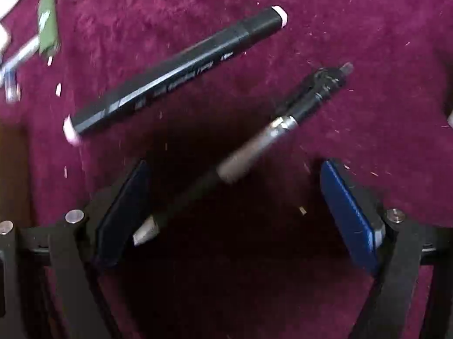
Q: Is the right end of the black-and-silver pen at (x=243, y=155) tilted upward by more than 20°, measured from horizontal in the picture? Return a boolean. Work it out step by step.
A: Ends: right (x=348, y=61); left (x=132, y=241)
Result: True
